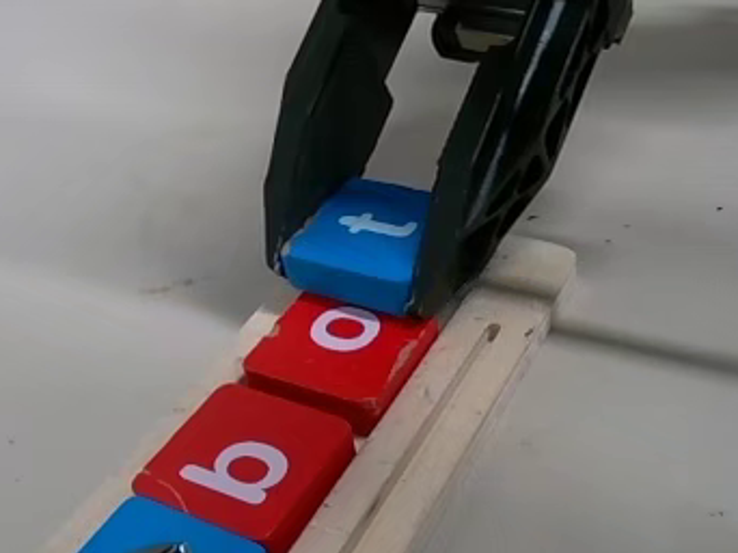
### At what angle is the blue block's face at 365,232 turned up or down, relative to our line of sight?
Up by 57 degrees

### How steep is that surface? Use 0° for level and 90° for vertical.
2 degrees

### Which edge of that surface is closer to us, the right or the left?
Right

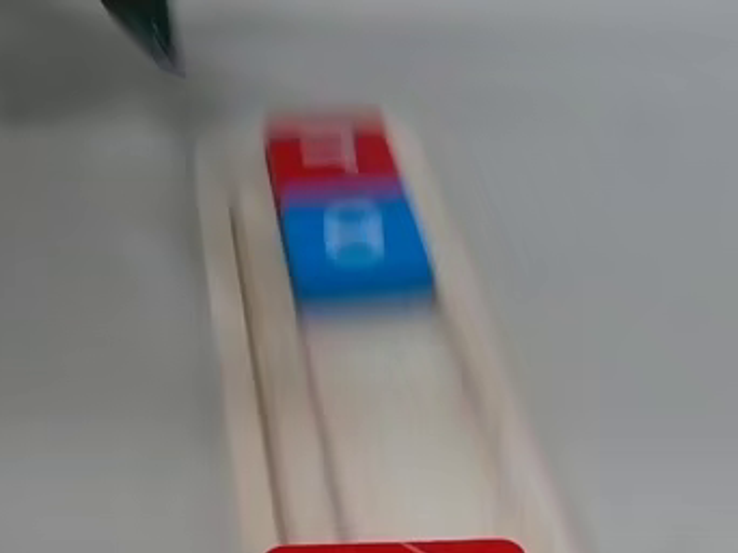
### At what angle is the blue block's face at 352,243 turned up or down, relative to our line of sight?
Up by 52 degrees

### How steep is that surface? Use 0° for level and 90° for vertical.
2 degrees

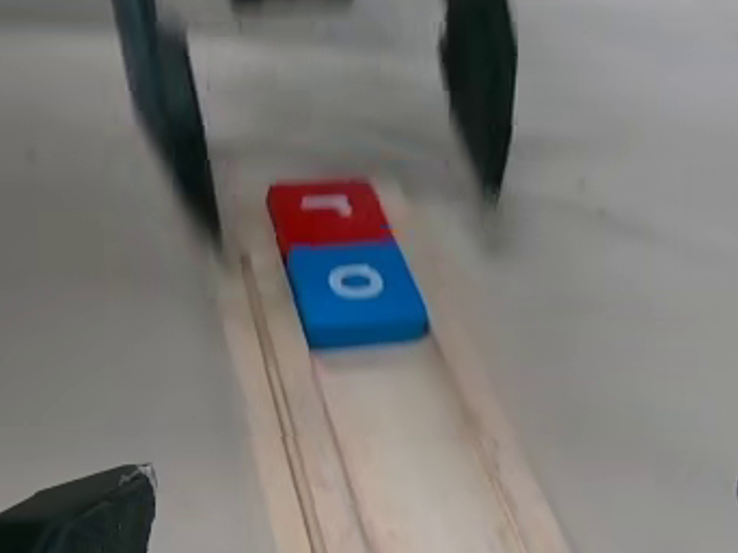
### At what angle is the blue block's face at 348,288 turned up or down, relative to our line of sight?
Up by 48 degrees

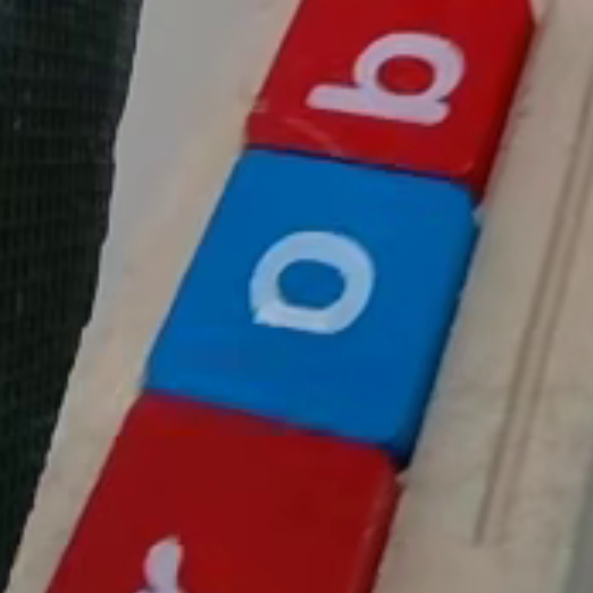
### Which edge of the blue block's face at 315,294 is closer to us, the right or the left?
Right

